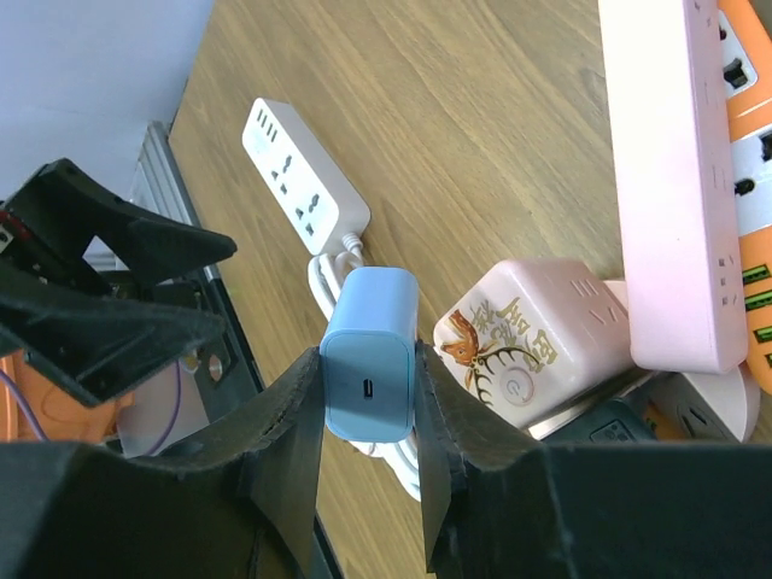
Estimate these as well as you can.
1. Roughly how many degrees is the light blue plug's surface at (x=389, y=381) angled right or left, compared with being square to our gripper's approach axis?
5 deg left
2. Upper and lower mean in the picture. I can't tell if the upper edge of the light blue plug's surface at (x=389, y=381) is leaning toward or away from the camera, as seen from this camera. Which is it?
toward
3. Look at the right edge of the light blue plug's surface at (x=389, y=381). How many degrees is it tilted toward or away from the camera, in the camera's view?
5 deg toward
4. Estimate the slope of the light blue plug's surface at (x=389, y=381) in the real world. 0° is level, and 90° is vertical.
43 deg
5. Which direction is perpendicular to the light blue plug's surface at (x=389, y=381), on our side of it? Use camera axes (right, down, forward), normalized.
[-0.08, 0.32, -0.94]
